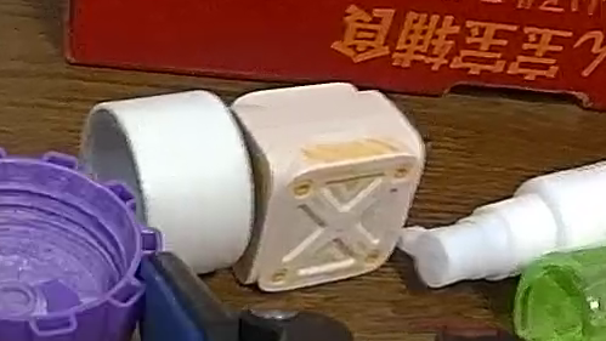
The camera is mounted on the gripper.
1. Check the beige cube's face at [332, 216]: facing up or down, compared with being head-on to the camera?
Down.
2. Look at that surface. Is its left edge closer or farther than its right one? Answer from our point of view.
Closer.
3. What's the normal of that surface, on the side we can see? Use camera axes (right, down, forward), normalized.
(0.44, 0.58, -0.69)
